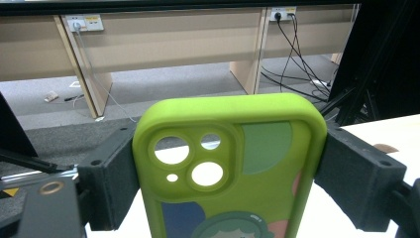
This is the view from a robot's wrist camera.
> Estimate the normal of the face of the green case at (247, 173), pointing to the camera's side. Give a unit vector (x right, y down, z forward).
(0.08, 0.39, -0.92)
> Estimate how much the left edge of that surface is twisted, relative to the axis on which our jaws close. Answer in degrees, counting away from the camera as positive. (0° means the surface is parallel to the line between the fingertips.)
-4
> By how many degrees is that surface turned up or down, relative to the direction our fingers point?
6° down
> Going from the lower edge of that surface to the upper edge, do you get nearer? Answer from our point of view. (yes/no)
yes
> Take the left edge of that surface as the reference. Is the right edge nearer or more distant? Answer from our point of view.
more distant
